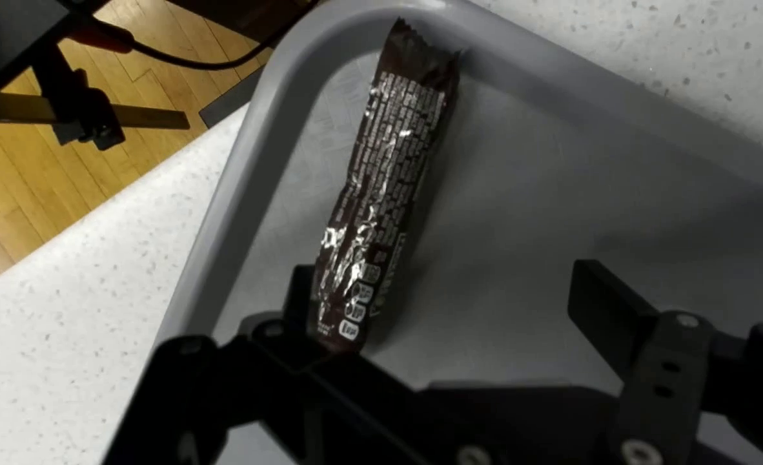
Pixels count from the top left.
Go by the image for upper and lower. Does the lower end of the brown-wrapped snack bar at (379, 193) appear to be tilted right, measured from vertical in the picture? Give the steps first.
Ends: lower (331, 349); upper (429, 27)
Result: No
